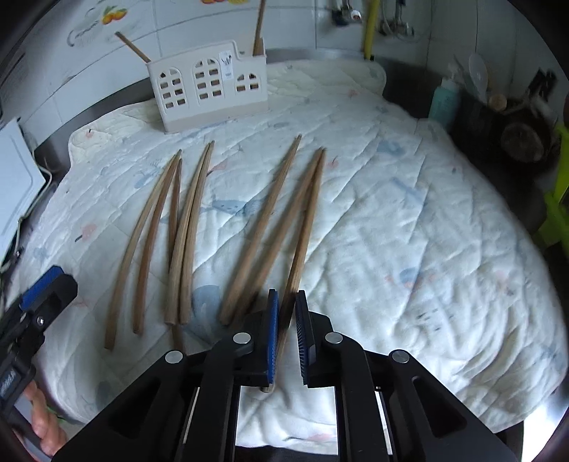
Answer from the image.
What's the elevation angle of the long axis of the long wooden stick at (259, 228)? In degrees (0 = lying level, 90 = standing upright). 0°
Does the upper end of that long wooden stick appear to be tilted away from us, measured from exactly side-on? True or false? true
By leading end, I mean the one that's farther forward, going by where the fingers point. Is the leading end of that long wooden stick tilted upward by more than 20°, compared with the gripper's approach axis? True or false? true
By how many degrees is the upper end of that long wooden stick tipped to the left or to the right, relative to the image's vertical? right by 22°
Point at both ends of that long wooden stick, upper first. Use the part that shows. (300, 134) and (223, 324)
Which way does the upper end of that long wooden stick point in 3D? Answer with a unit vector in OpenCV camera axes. [0.24, -0.76, 0.61]
